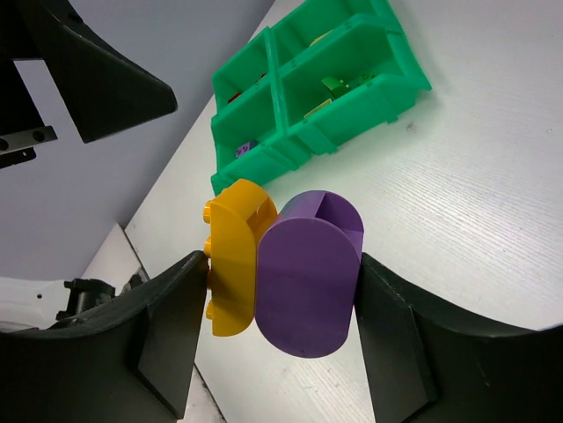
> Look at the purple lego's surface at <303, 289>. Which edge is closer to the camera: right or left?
the right edge
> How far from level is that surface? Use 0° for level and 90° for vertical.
47 degrees
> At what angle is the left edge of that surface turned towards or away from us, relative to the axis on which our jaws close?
away from us by 12 degrees
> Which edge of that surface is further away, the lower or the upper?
the lower edge
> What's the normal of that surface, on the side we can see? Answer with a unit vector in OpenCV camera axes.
x=-0.22, y=0.31, z=-0.93
